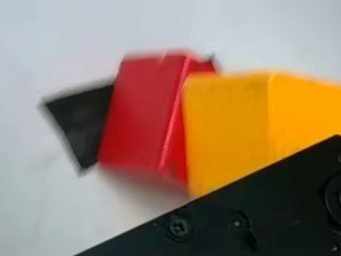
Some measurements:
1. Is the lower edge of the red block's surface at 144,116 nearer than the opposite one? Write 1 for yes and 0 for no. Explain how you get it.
Normal (right, down, forward): (-0.80, -0.33, -0.50)
Result: 1
